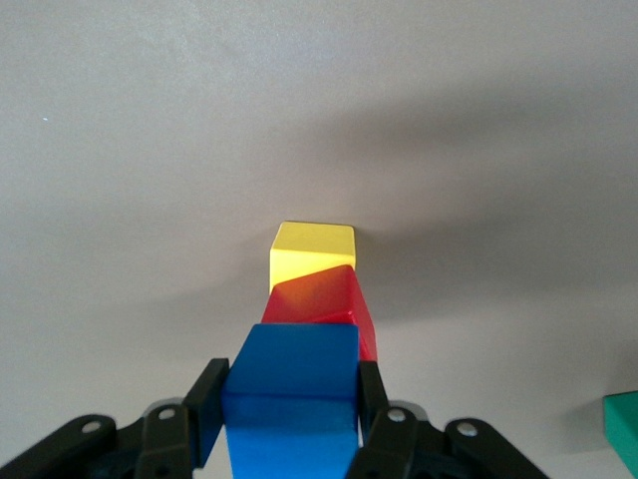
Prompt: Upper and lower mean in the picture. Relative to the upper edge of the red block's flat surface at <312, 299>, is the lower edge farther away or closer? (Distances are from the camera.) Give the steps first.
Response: Normal (right, down, forward): (-0.28, -0.87, -0.40)
Result: closer

